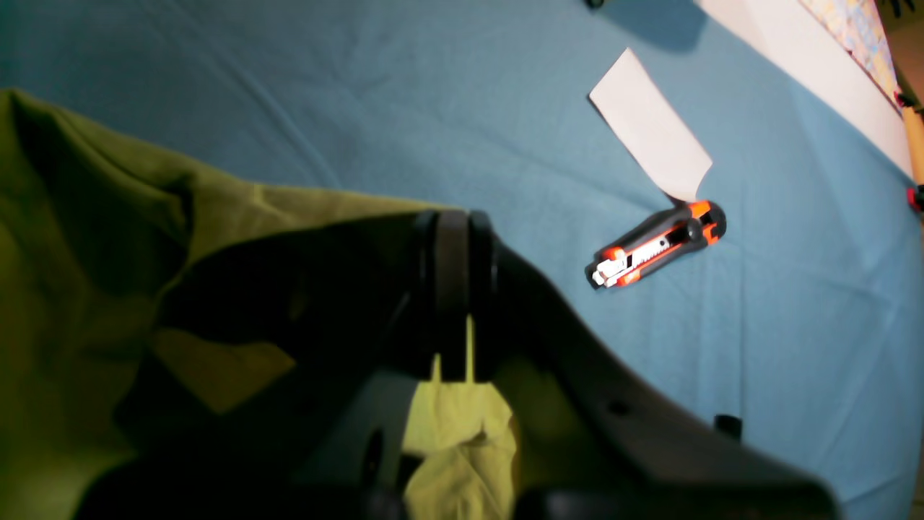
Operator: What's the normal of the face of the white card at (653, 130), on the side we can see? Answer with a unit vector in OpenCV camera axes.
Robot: (0.44, -0.13, -0.89)
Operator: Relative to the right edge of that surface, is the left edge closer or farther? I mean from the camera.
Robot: closer
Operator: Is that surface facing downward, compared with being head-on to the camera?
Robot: no
